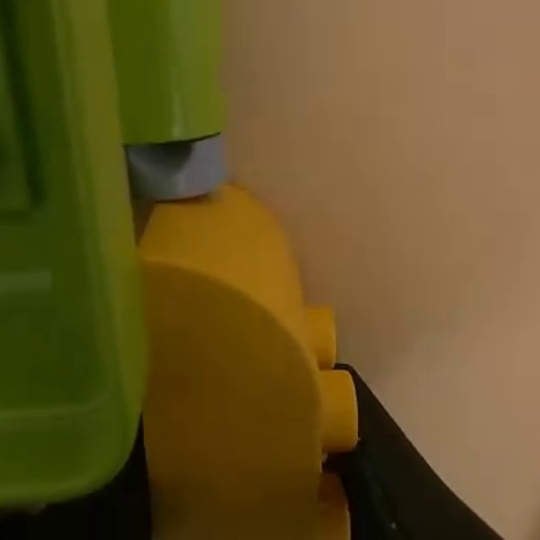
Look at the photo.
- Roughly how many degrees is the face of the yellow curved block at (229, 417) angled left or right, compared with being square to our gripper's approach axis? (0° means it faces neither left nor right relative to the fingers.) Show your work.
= Normal (right, down, forward): [0.02, 0.39, -0.92]
Fingers: [-0.03, -0.56, 0.83]
Result: Left by 1 deg
